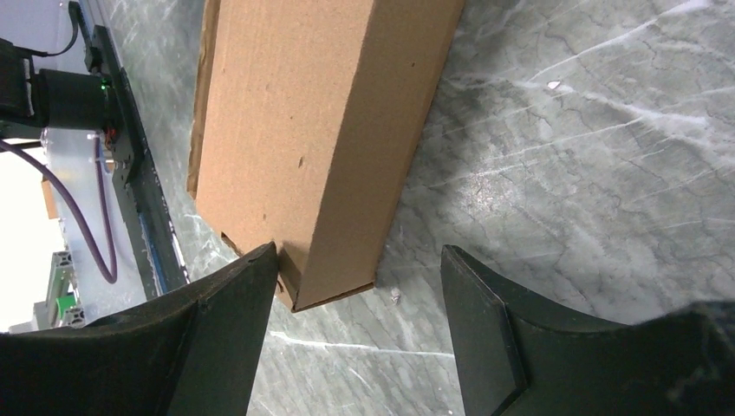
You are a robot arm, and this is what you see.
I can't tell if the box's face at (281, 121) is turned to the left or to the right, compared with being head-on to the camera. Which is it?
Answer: To the left
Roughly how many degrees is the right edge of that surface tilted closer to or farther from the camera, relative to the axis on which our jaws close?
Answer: Closer to the camera by 40°
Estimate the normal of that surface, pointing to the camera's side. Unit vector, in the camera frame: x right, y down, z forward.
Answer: [-0.66, 0.09, -0.74]
